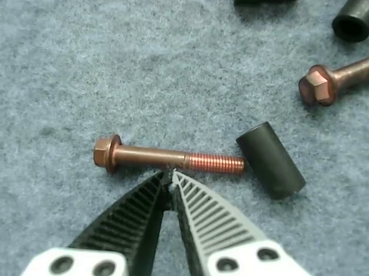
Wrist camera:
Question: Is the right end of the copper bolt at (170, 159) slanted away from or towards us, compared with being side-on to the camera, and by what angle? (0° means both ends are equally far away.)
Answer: 7 degrees towards us.

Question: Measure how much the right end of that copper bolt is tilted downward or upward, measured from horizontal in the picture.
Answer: 6 degrees downward.

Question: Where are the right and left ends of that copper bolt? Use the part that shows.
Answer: (245, 166) and (93, 151)

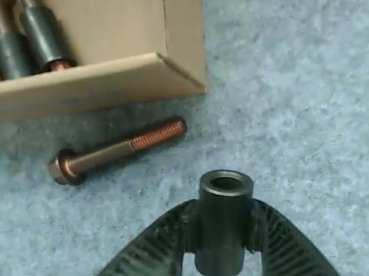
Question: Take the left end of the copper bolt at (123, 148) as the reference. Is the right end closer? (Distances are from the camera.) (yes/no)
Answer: Yes.

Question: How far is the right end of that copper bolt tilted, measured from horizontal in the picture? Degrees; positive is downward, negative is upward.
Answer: -21

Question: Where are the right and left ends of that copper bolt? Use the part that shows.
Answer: (186, 124) and (51, 175)

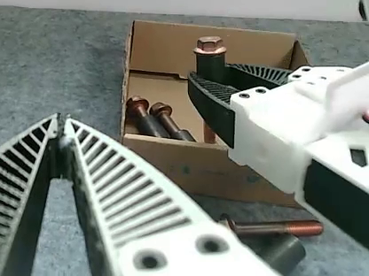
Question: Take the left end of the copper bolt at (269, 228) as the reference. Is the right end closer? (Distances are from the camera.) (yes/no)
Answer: No.

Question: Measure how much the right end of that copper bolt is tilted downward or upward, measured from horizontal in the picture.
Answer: 1 degree upward.

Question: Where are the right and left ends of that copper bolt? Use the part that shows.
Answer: (322, 227) and (220, 229)

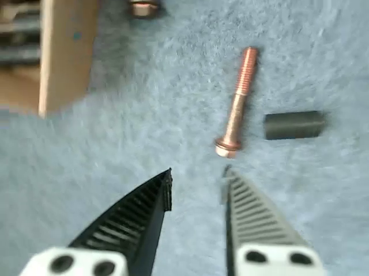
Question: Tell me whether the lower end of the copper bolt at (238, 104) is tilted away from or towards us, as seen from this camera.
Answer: Away from us.

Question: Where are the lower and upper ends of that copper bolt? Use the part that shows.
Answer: (225, 157) and (252, 47)

